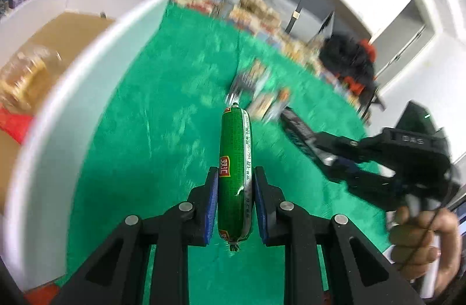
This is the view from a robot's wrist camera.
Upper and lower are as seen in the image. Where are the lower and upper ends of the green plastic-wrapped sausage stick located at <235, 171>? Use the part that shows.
<234, 251> and <235, 91>
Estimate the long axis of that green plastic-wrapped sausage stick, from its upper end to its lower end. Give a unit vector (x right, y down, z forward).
[-0.01, 0.94, -0.35]
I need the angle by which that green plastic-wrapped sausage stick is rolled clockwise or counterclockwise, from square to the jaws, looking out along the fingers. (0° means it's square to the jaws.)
clockwise by 1°
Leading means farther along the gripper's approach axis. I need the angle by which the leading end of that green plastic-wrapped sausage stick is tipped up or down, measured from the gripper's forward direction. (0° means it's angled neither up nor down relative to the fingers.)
up by 46°
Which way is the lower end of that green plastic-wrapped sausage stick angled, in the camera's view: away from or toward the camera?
toward
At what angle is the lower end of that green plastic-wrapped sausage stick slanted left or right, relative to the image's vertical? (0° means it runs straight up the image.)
left by 1°
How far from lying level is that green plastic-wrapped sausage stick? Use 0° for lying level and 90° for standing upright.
7°
